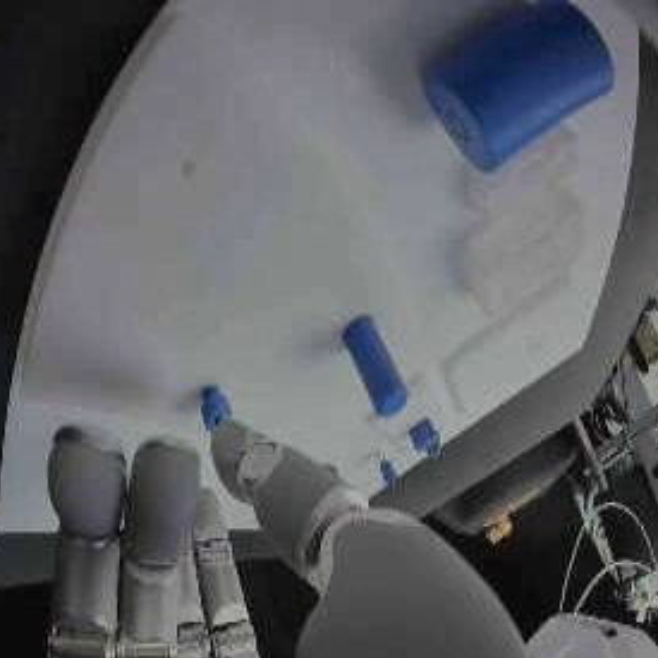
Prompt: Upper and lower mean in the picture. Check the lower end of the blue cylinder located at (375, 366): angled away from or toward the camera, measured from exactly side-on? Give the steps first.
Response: Ends: lower (396, 412); upper (352, 320)
Axis, upper to lower (right, down, forward): (0.39, 0.67, -0.63)
Result: toward the camera

